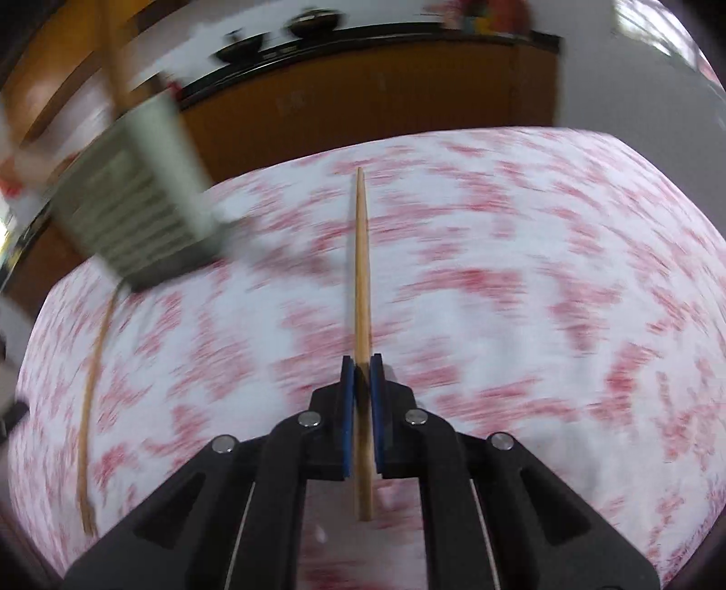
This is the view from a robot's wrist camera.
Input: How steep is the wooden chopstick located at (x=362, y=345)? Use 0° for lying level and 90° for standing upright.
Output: 2 degrees
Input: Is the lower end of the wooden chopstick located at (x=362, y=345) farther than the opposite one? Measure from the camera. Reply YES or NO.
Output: NO
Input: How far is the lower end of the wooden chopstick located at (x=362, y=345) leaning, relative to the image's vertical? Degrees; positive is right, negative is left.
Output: 1
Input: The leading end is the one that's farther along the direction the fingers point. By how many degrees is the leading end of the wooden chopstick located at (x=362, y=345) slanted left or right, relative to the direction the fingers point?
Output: 0 degrees
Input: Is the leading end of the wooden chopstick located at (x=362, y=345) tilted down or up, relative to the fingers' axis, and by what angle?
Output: up by 35 degrees
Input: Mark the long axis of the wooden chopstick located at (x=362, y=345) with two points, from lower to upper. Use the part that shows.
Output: (x=364, y=521) and (x=361, y=167)
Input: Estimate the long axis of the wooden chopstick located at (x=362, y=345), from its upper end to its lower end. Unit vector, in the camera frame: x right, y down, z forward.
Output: (0.01, 0.76, -0.64)
